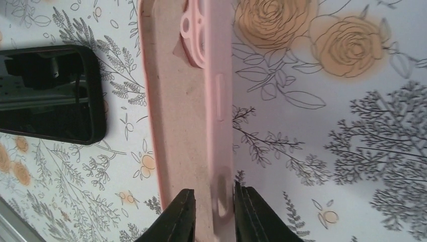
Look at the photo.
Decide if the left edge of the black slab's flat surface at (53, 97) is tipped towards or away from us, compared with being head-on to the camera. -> away
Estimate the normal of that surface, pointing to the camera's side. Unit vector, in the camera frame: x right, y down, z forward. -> x=-0.38, y=0.18, z=-0.91
